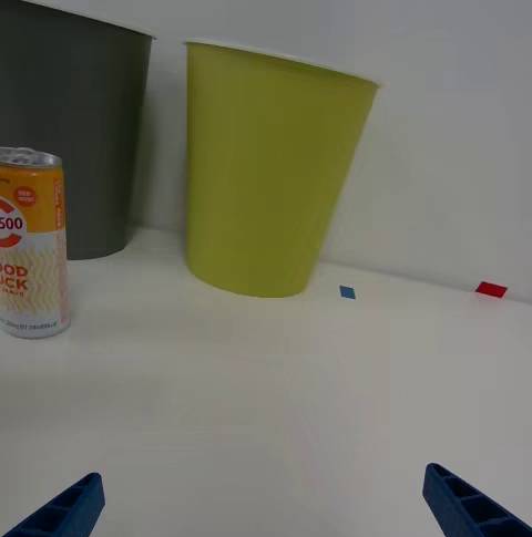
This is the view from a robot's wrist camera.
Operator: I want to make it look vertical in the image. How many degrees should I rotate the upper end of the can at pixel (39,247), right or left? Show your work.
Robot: Ends: upper (34,149); lower (43,338)
Result: turn it right by 3 degrees
